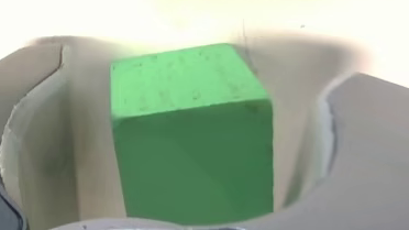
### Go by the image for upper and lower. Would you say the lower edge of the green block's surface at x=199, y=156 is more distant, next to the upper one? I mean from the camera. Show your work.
Normal (right, down, forward): x=0.25, y=0.41, z=-0.88
Result: yes

